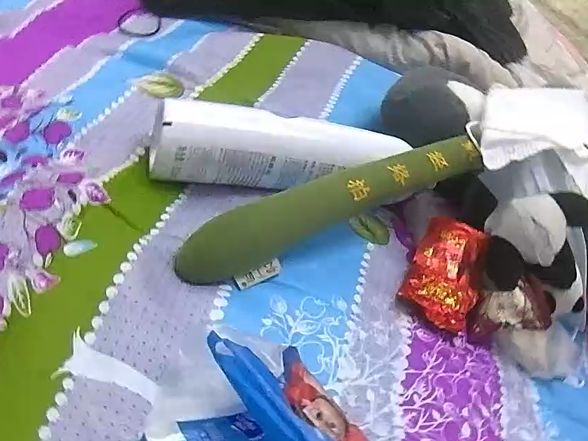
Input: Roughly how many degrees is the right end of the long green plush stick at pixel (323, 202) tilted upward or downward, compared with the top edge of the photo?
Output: 23° up.
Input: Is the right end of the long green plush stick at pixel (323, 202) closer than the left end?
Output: No.
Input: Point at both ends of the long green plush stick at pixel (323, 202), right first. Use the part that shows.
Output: (476, 146) and (177, 274)
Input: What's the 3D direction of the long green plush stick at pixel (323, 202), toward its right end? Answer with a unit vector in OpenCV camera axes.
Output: [0.82, -0.37, 0.43]
